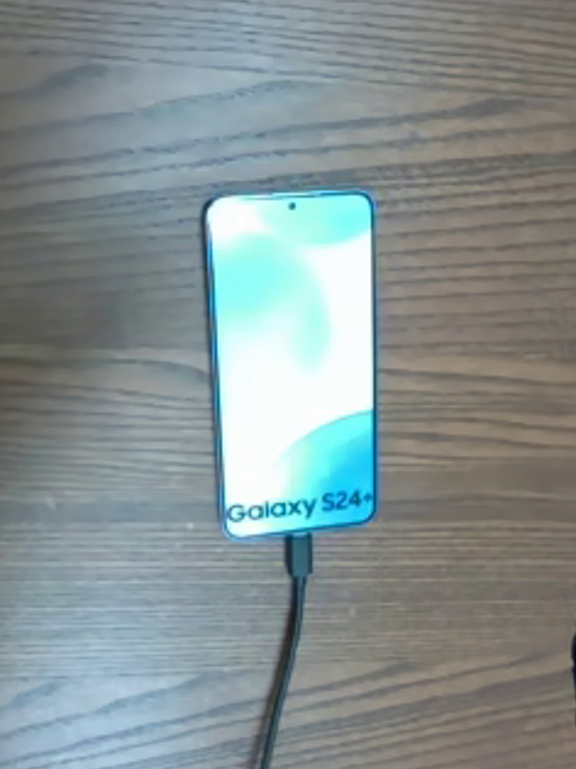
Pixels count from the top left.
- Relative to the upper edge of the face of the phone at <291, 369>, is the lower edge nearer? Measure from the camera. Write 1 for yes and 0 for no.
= 0
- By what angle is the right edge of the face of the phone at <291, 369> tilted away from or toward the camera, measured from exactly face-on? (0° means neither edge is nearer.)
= away by 15 degrees
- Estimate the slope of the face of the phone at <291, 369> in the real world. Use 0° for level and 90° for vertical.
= 1 degree
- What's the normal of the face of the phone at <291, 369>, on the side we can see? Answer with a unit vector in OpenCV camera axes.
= (0.24, 0.26, -0.94)
